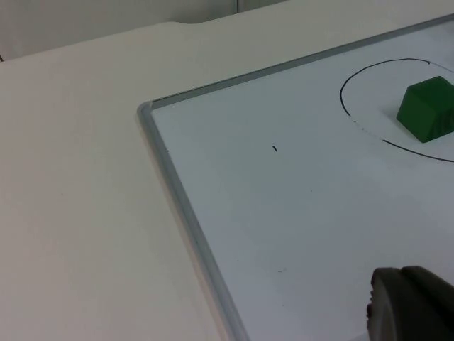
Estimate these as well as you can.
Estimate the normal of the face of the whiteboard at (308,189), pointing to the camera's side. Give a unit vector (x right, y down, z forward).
[-0.05, -0.67, -0.74]
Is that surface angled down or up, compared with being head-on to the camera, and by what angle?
up by 40 deg
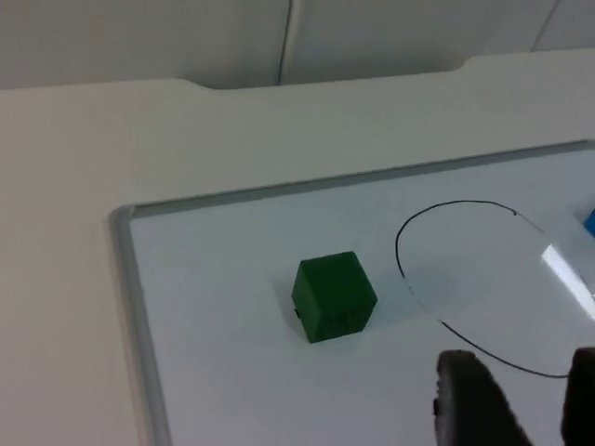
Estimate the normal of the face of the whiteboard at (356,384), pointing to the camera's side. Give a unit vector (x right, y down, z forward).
[0.15, -0.66, -0.74]
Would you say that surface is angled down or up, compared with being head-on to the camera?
up
